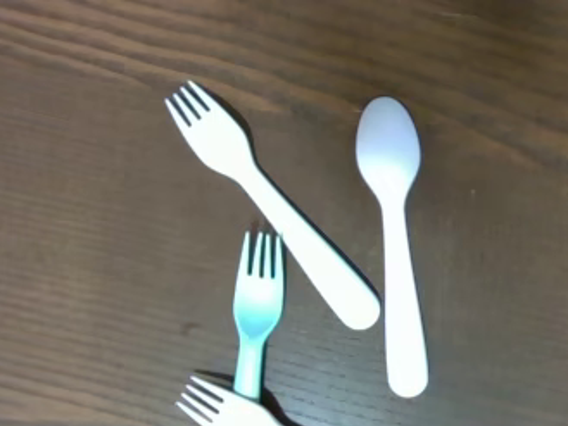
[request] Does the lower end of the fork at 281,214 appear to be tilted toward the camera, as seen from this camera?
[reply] yes
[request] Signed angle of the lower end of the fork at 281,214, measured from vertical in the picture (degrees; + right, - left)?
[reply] 40
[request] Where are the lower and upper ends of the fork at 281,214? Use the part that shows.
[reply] 373,323 and 177,89
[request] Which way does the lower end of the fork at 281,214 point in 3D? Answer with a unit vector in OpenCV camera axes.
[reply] (0.63, 0.76, -0.18)
